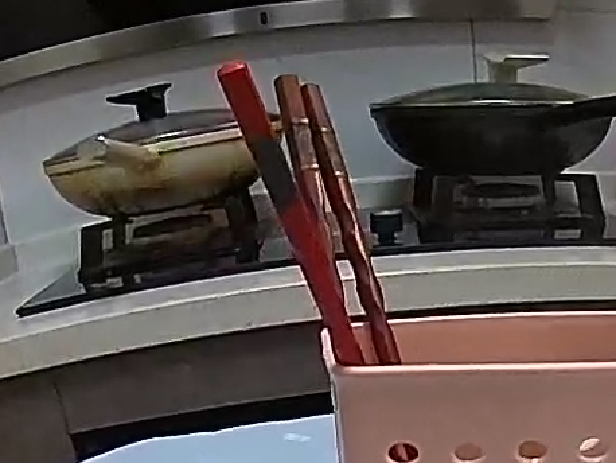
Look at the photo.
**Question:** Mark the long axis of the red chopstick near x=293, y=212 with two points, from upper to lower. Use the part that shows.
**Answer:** x=226, y=62 and x=358, y=365

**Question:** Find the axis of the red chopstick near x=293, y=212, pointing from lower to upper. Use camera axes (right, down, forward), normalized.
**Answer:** x=-0.34, y=-0.84, z=-0.43

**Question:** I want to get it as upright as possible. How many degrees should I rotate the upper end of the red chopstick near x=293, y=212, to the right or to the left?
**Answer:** turn it 16 degrees right

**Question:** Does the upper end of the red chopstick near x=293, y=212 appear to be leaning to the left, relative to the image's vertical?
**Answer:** yes

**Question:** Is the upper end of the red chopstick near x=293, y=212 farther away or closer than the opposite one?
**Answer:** closer

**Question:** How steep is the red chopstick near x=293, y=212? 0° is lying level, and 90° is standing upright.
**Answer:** 66 degrees

